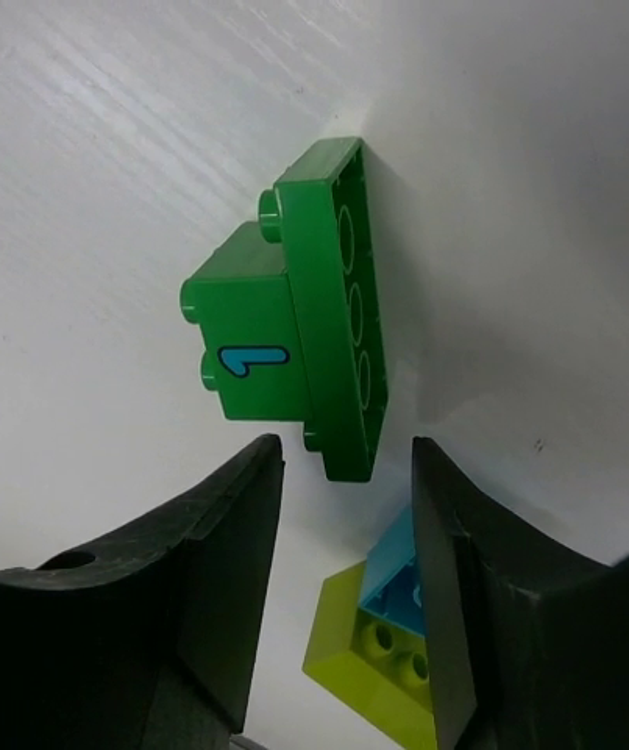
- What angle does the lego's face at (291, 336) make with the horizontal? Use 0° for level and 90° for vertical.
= 3 deg
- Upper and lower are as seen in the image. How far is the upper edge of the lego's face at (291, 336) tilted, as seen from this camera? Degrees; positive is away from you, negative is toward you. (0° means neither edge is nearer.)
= -30
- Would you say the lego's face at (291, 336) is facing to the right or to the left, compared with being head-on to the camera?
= to the left
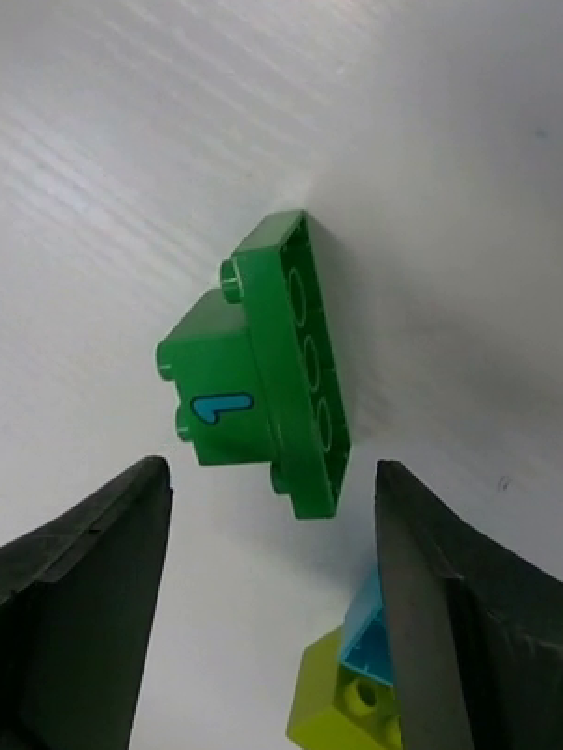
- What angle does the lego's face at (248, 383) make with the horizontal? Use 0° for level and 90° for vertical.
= 4 deg
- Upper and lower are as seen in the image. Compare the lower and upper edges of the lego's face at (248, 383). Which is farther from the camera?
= the lower edge
